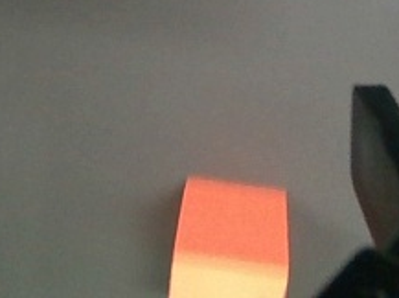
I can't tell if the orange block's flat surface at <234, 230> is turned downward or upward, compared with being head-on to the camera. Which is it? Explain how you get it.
Normal (right, down, forward): (0.06, -0.80, -0.60)
Result: Upward.
